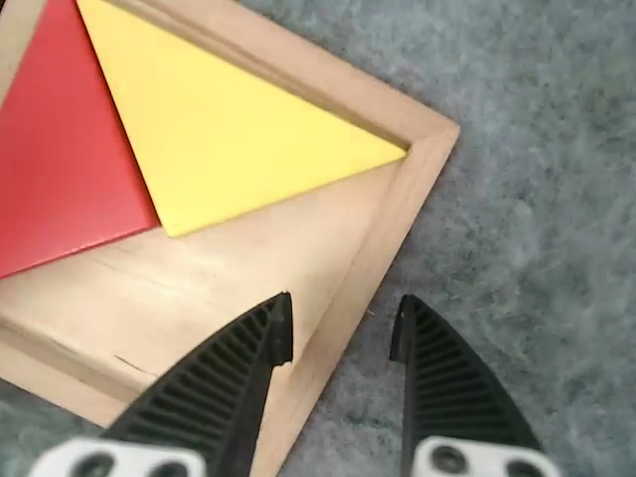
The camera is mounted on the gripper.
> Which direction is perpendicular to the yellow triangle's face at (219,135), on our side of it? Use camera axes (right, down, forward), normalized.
x=-0.01, y=0.08, z=-1.00
